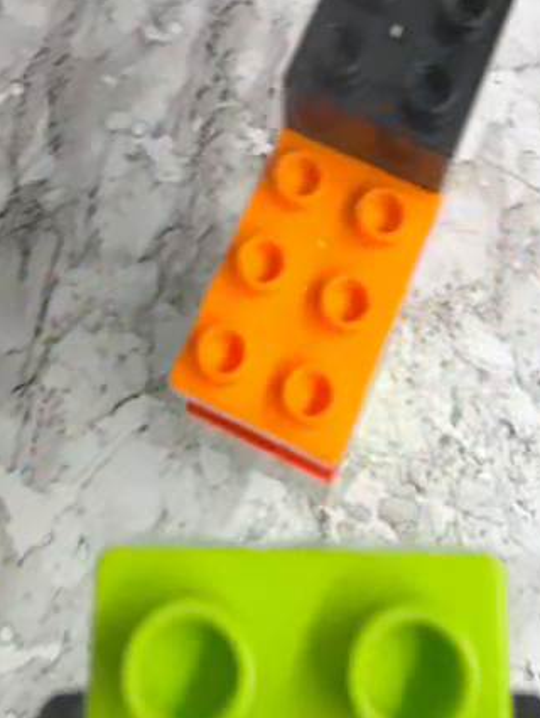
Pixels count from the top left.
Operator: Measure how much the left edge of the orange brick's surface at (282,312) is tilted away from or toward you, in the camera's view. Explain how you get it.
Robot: Normal (right, down, forward): x=0.04, y=-0.13, z=-0.99
Result: Toward by 3°.
